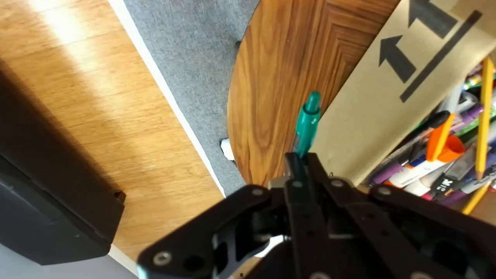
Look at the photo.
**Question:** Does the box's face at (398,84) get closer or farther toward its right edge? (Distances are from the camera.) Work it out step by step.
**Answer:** Normal (right, down, forward): [-0.92, -0.27, -0.28]
Result: closer

